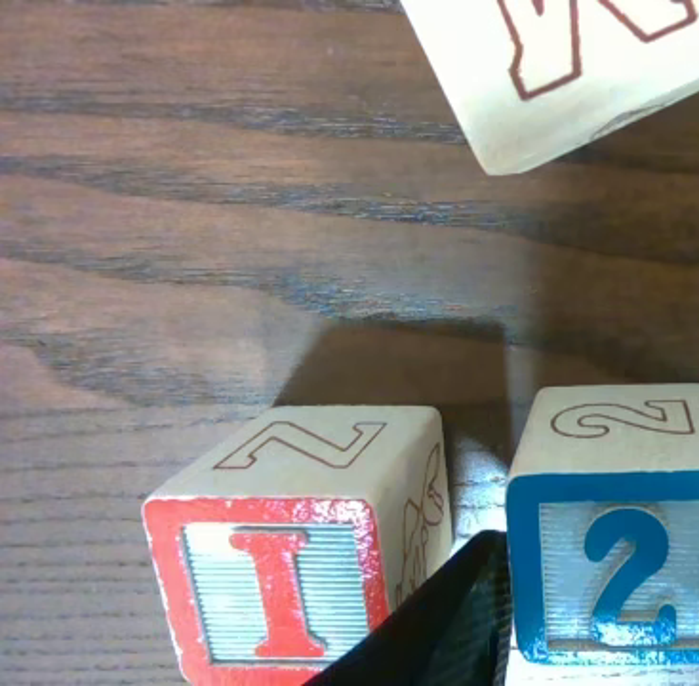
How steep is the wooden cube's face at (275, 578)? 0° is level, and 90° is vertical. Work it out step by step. Normal (right, down, forward): (-0.39, 0.28, -0.88)
Up: (-0.38, 0.28, -0.88)
Result: 1 deg
